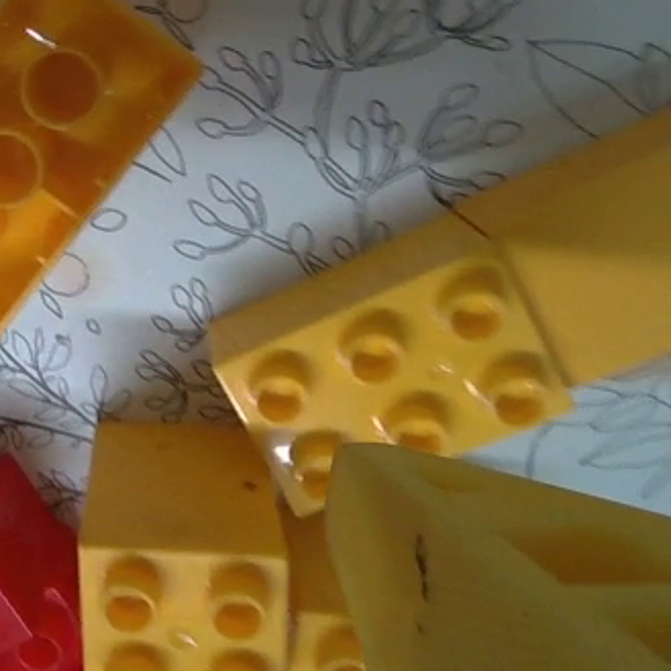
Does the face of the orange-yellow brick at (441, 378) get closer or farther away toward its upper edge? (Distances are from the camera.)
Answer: closer
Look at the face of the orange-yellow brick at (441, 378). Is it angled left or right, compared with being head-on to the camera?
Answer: right
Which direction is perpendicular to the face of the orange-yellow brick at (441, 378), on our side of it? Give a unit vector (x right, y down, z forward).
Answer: (0.18, 0.35, -0.92)
